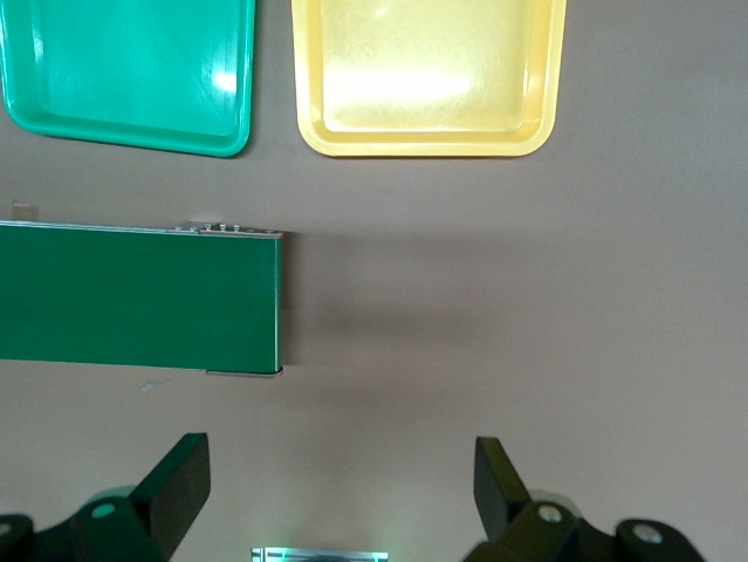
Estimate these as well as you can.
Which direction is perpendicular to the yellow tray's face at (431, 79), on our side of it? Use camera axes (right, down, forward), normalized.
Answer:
(0.00, 0.27, -0.96)
